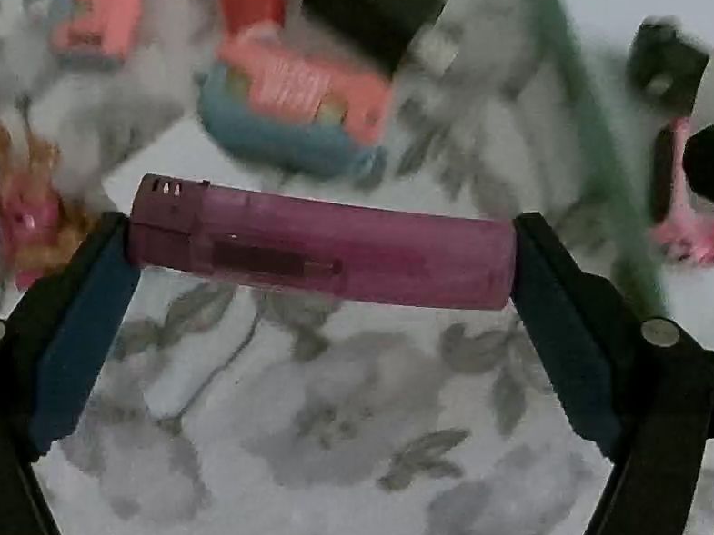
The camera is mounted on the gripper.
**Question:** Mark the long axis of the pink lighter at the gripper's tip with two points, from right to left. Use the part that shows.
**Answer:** (514, 271) and (130, 215)

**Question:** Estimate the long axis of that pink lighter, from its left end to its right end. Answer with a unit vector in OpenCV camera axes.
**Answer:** [0.99, 0.14, 0.09]

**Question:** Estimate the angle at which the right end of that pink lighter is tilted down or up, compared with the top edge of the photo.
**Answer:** 8° down

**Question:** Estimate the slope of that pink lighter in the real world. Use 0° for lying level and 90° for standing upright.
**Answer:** 0°

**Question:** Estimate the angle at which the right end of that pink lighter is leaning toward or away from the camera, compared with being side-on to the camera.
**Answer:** 2° away

